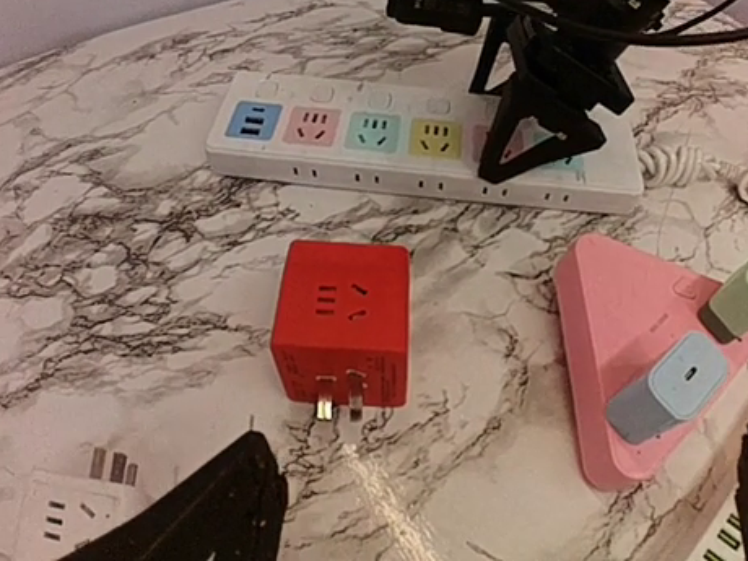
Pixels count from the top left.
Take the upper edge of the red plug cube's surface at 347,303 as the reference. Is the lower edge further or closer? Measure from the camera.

closer

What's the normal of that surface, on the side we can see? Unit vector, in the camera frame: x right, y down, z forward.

x=-0.02, y=-0.60, z=-0.80

